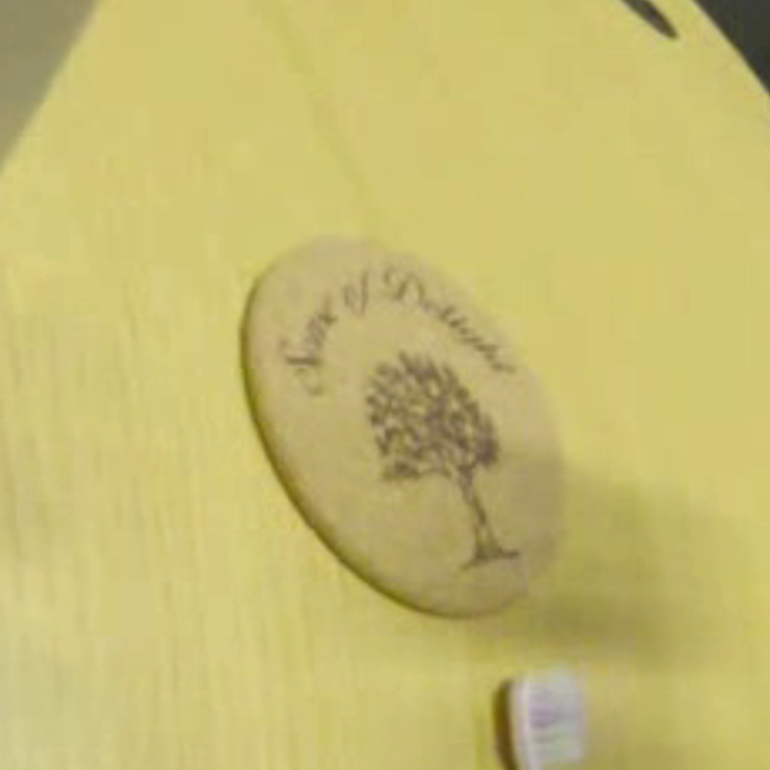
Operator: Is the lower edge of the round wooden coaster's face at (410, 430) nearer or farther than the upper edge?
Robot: nearer
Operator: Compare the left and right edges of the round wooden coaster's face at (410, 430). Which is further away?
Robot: right
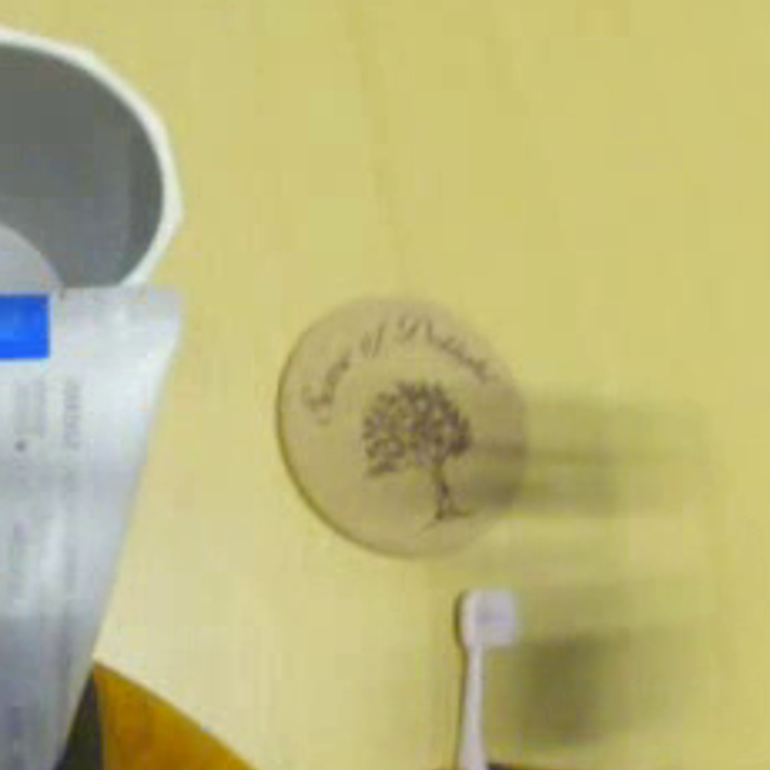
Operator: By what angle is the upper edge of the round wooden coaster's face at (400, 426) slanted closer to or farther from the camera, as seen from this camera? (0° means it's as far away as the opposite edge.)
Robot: farther by 16 degrees
